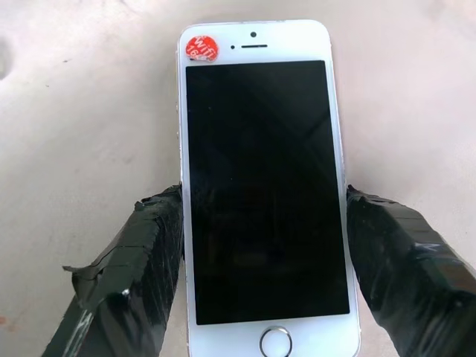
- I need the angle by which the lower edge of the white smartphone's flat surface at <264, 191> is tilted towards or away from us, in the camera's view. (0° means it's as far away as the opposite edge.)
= 7° towards us
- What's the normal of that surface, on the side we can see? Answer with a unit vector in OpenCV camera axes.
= [0.03, -0.16, -0.99]
